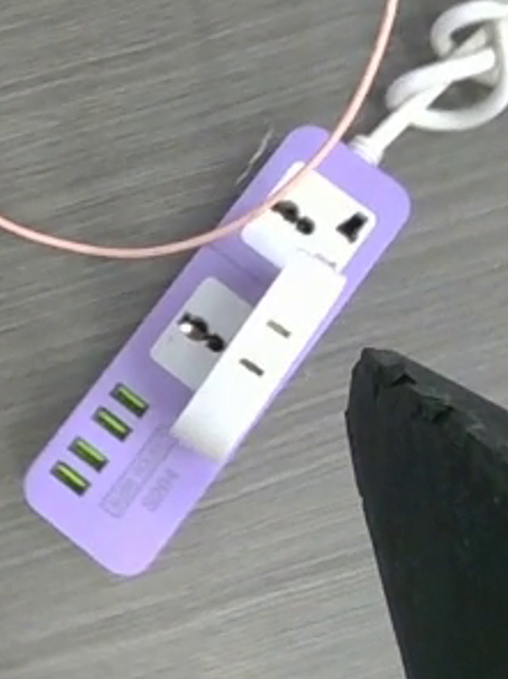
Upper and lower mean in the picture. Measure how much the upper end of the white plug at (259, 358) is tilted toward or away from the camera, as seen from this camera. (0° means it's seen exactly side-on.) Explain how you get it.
Ends: upper (323, 262); lower (195, 453)
Axis, lower to upper (right, down, forward): x=0.55, y=-0.82, z=0.13
Result: 7 deg away from the camera
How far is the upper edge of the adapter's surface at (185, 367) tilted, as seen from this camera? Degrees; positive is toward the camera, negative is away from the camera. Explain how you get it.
Normal (right, down, forward): x=0.13, y=-0.09, z=-0.99
Result: -4
